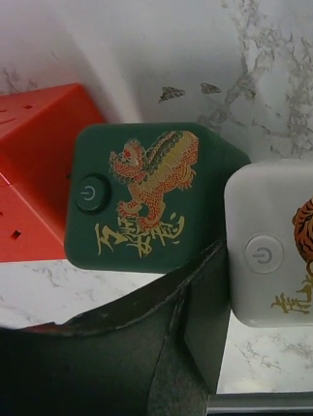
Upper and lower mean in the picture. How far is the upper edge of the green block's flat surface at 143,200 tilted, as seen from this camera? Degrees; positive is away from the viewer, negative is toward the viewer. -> 6
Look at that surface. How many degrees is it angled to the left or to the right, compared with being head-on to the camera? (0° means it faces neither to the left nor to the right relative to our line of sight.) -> left by 32°
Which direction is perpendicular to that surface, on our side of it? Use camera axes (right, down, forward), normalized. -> x=-0.50, y=-0.07, z=-0.86
